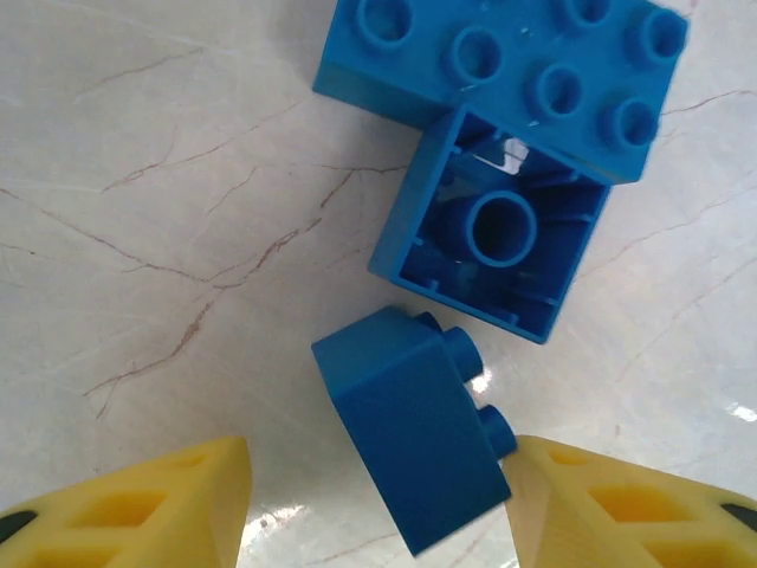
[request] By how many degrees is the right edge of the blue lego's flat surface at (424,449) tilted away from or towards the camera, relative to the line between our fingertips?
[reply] 8° away from the camera
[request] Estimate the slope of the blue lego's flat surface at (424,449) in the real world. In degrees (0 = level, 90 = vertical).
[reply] 4°
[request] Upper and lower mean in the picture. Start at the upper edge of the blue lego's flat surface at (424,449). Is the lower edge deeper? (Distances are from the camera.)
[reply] yes
